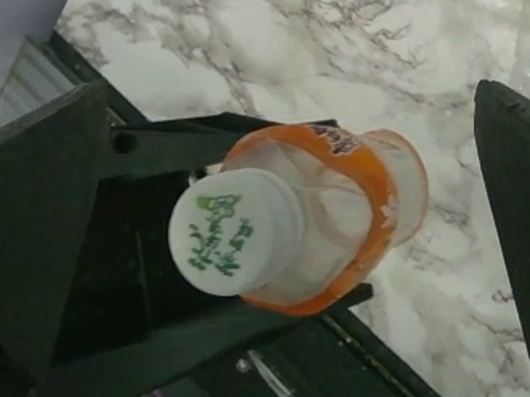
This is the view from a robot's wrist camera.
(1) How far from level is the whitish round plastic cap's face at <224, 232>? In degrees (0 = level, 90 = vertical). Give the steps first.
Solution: Normal (right, down, forward): x=-0.28, y=0.07, z=-0.96
Up: x=-0.60, y=0.04, z=-0.80
Result: 20°
